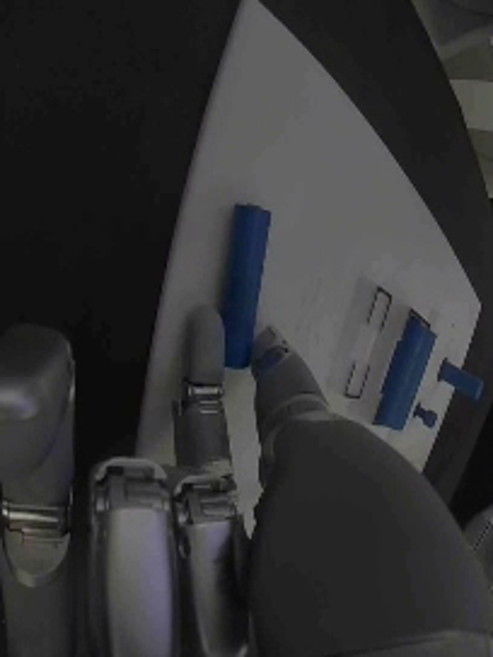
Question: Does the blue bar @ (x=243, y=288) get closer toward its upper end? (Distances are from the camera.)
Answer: yes

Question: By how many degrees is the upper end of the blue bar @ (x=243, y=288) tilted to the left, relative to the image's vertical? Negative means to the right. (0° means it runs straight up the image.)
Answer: -6

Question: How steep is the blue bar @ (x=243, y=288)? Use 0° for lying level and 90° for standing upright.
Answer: 0°

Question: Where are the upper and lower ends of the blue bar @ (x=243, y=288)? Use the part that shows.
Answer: (x=252, y=205) and (x=235, y=369)

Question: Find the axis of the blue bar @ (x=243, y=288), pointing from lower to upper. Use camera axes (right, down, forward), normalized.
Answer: (0.13, -0.96, -0.25)

